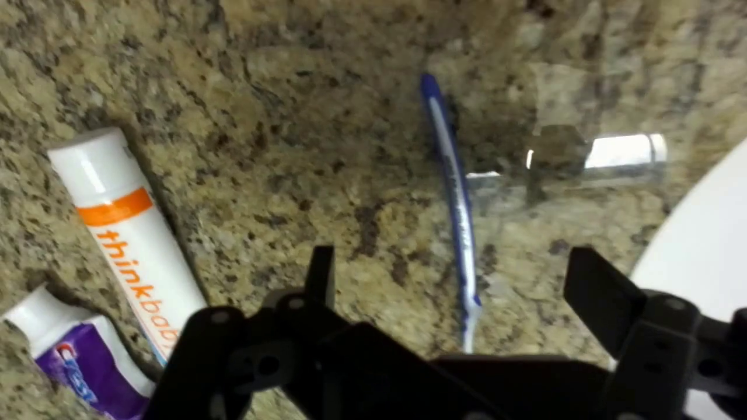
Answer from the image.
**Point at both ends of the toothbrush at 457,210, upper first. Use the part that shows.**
434,71 and 481,352

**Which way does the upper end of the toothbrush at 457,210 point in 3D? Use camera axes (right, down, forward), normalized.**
(-0.22, -0.92, -0.32)

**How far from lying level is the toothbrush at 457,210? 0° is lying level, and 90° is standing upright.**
1°

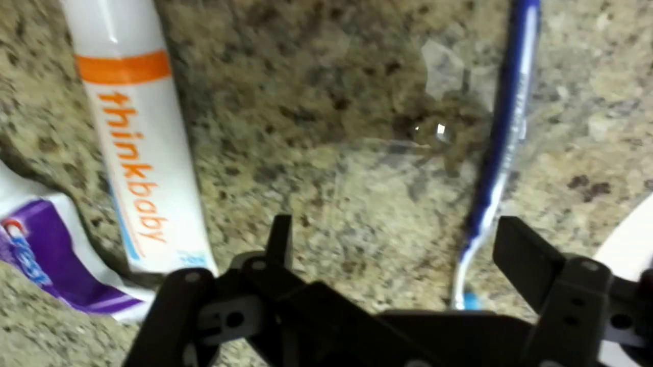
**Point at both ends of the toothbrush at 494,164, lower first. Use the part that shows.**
453,309 and 541,0

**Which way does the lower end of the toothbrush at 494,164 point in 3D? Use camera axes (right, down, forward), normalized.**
(-0.06, 0.89, 0.45)

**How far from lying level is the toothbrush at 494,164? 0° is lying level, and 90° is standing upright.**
0°

